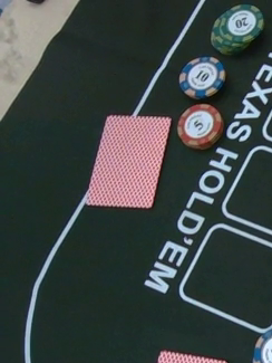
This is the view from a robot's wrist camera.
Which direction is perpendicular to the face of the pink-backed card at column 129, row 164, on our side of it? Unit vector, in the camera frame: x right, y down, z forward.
[-0.61, -0.35, -0.71]
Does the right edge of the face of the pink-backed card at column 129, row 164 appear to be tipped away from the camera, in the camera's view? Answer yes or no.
no
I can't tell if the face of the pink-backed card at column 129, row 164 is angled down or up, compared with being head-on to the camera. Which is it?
up
